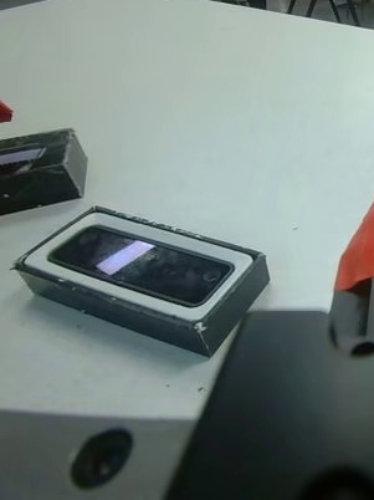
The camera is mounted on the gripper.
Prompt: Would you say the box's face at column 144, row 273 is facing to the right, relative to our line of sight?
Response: no

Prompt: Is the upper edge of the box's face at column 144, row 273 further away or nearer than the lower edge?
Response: further away

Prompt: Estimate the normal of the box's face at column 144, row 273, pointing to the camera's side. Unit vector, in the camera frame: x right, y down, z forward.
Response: (-0.28, -0.72, -0.64)

